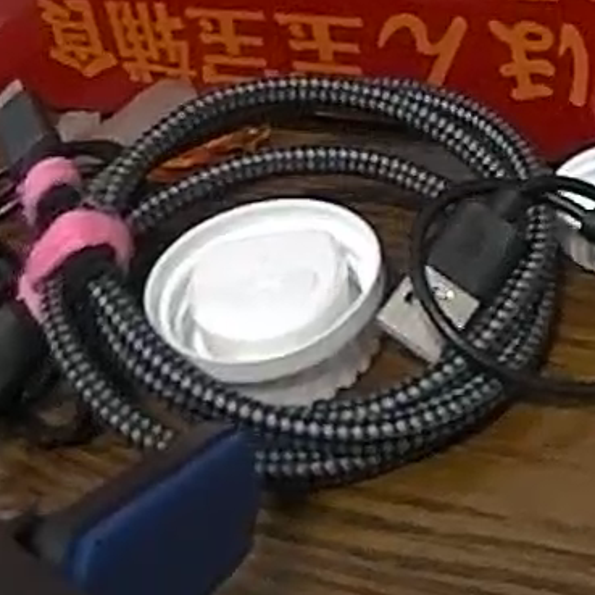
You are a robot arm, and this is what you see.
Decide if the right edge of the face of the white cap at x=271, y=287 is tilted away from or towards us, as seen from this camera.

Towards.

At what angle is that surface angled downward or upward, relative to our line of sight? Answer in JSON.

{"direction": "up", "degrees": 45}

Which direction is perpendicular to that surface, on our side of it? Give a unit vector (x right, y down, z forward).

(-0.22, -0.69, -0.69)

